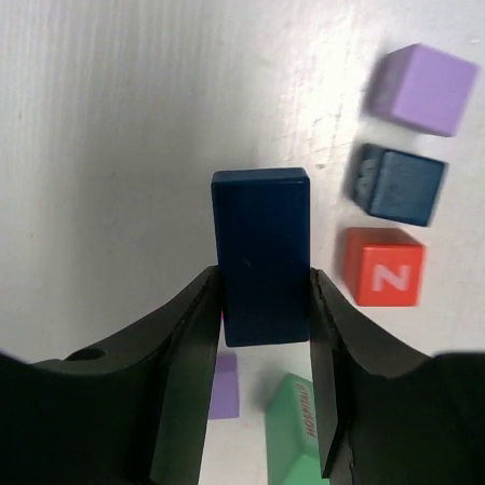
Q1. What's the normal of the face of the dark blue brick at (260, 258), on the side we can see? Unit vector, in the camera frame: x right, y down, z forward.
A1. (-0.02, 0.40, -0.92)

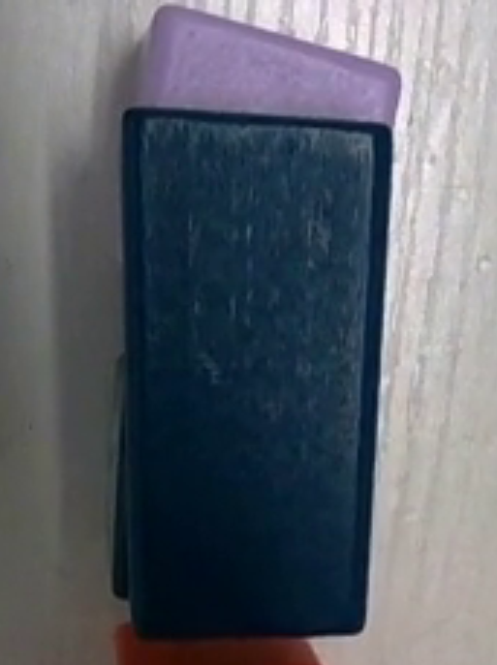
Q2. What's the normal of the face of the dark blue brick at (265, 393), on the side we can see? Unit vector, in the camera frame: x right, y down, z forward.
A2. (0.10, 0.08, -0.99)

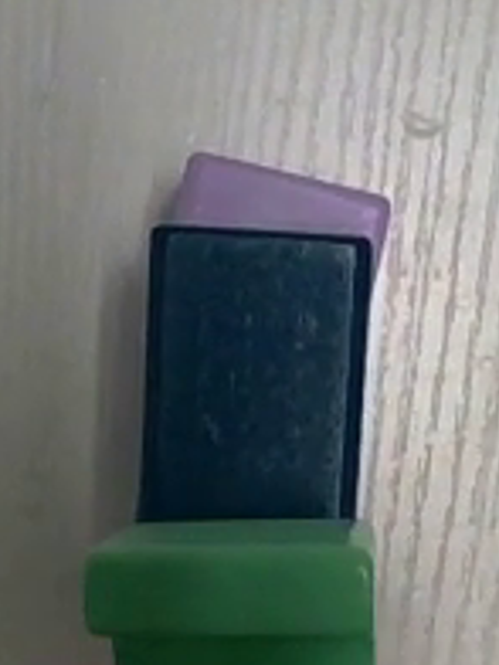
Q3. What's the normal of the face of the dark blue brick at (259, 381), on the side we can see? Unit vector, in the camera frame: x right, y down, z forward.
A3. (0.03, -0.05, -1.00)

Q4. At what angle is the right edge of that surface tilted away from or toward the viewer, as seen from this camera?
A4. Away by 2 degrees.

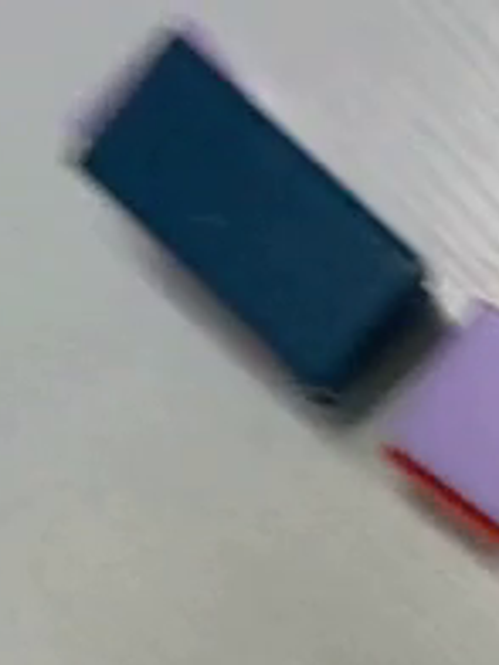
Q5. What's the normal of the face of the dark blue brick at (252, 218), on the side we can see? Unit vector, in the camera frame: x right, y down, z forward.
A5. (-0.30, -0.18, -0.94)

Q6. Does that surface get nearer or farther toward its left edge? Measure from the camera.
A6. Farther.

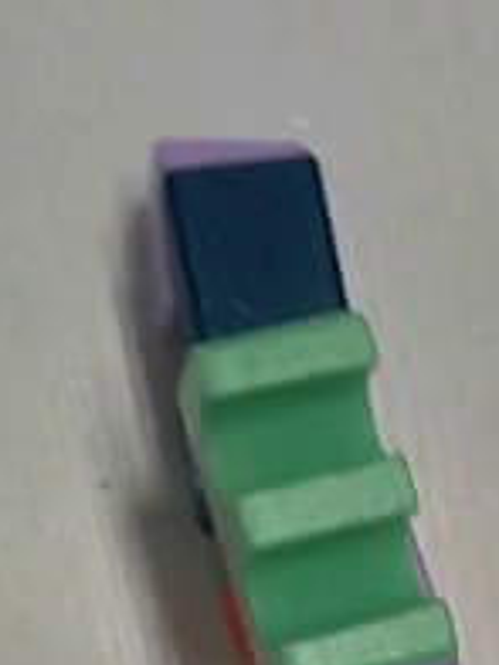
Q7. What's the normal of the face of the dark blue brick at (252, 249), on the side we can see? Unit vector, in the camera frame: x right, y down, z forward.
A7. (0.11, -0.33, -0.94)

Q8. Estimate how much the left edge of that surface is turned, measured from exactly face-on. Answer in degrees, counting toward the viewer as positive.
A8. 7

